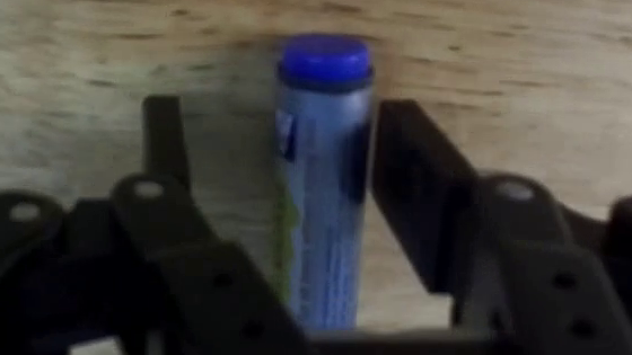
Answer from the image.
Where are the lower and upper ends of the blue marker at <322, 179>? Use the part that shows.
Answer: <312, 331> and <332, 35>
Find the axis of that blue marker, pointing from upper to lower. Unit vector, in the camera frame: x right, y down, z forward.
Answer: (-0.07, 0.90, 0.43)
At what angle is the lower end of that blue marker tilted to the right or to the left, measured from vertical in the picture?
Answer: 4° left
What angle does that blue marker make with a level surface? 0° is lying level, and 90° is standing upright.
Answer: 0°
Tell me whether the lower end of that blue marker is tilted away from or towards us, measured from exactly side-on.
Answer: away
